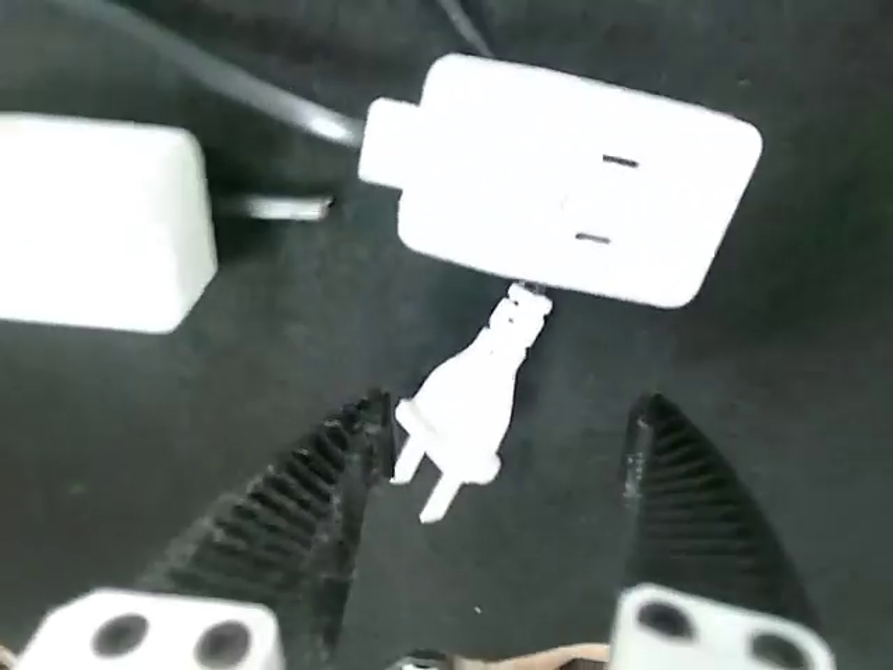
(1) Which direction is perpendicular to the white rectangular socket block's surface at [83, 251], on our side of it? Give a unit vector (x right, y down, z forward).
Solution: x=0.01, y=0.44, z=-0.90
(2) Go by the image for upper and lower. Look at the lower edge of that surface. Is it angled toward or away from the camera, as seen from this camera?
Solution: Away from the camera.
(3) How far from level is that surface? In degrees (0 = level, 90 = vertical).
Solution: 6°.
